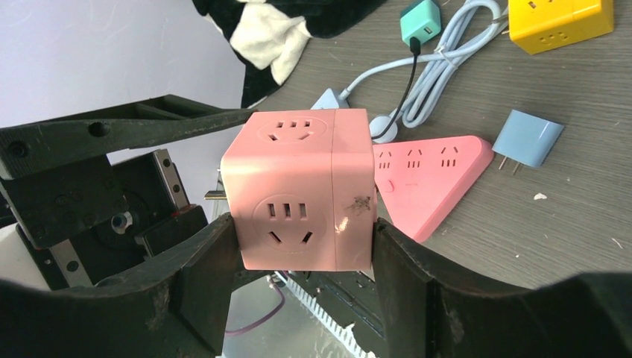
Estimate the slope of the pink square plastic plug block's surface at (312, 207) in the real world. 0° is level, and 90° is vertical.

51 deg

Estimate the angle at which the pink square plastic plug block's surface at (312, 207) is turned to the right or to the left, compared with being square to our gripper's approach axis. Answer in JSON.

{"direction": "left", "degrees": 4}

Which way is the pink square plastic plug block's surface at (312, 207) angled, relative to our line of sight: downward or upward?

down

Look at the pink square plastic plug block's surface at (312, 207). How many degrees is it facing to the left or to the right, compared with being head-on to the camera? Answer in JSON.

{"direction": "left", "degrees": 3}

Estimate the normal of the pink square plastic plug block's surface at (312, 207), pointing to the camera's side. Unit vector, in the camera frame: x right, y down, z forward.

(-0.04, 0.42, -0.91)

